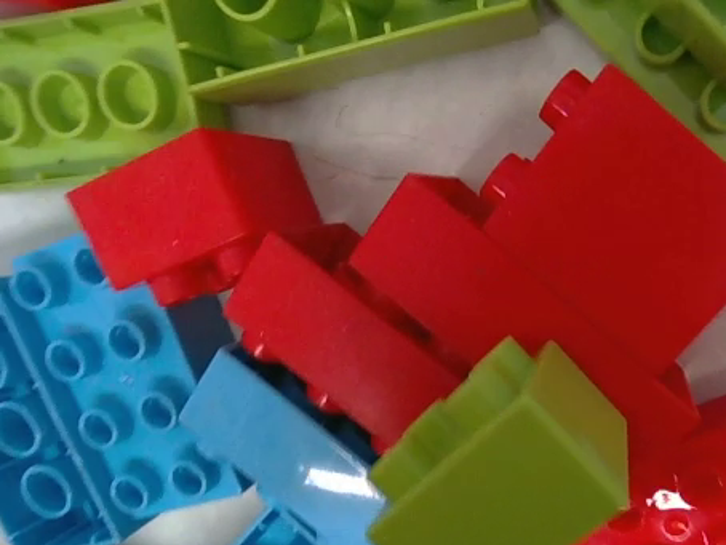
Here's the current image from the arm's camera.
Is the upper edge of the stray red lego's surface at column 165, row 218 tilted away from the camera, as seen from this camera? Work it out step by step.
Normal (right, down, forward): [-0.36, 0.18, -0.92]
Result: No
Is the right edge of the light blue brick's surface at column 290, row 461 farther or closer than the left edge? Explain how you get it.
Normal (right, down, forward): [-0.38, 0.11, -0.92]
Result: Closer
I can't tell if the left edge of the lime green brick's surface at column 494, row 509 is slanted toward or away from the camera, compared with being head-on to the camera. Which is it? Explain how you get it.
Normal (right, down, forward): [-0.38, 0.13, -0.92]
Result: Away from the camera
